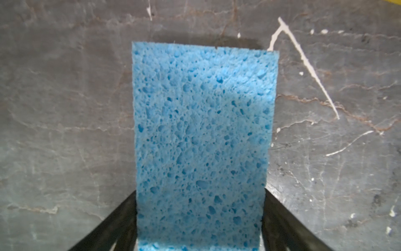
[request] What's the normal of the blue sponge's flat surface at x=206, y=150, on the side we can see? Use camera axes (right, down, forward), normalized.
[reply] [0.00, 0.13, -0.99]
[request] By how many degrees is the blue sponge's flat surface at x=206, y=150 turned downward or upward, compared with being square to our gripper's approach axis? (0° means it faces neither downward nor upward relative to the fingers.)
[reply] 21° up
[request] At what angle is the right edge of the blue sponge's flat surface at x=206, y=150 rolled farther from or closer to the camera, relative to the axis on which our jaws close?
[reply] 1° closer
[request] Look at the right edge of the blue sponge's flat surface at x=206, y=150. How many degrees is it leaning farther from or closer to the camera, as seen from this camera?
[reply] 3° farther
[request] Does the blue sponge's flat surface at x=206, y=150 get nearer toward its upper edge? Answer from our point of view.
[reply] yep
